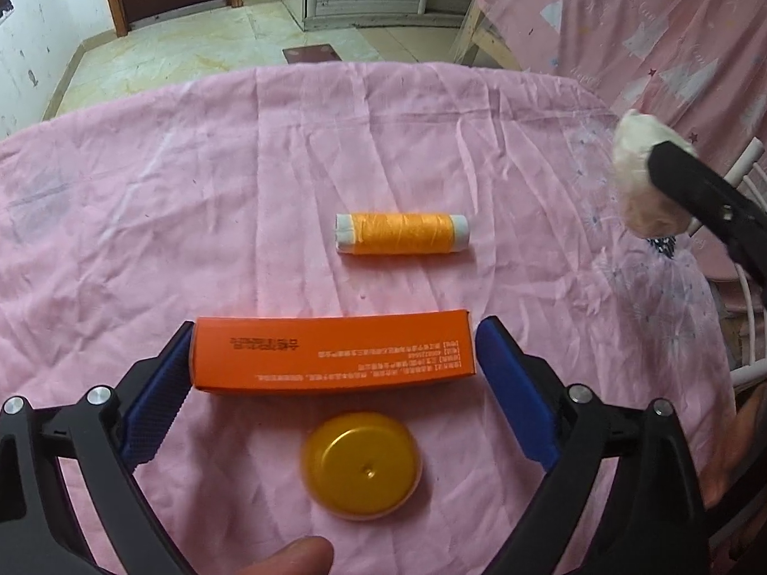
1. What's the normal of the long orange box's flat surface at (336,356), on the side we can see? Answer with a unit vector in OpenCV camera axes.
[0.21, -0.32, -0.92]
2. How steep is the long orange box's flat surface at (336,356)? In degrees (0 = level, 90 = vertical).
3°.
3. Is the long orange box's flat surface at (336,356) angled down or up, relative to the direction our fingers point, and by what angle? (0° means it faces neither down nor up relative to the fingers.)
Up by 44°.
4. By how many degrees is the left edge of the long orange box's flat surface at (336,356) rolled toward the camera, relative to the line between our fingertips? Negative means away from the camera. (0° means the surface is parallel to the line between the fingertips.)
4
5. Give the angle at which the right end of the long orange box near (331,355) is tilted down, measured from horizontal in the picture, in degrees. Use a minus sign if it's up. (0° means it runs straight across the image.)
-2
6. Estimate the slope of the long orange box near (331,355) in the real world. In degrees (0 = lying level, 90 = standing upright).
0°.
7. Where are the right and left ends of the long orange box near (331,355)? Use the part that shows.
(473,344) and (189,352)
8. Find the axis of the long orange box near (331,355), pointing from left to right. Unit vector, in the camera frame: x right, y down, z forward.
[0.97, -0.03, 0.23]
